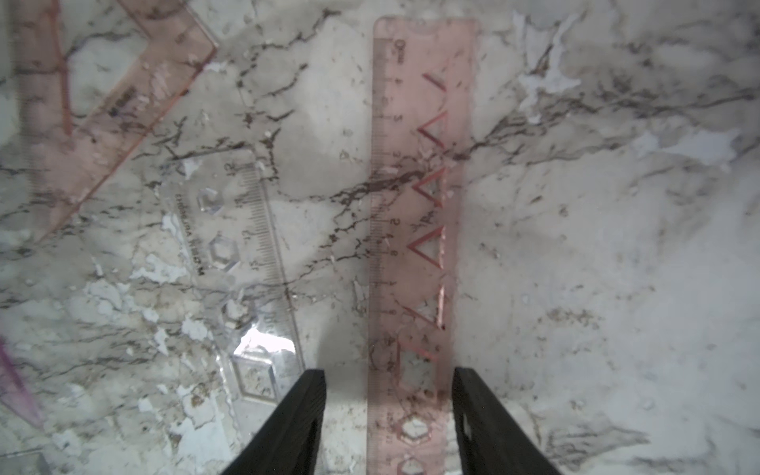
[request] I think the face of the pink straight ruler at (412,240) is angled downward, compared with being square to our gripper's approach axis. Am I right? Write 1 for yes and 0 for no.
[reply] 0
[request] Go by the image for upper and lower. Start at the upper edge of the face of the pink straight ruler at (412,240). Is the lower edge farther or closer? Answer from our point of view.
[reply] farther
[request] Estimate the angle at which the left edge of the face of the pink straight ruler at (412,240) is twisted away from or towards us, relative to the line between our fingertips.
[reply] 0°
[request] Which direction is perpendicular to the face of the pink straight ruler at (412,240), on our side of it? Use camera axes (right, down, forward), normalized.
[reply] [-0.01, 0.20, -0.98]
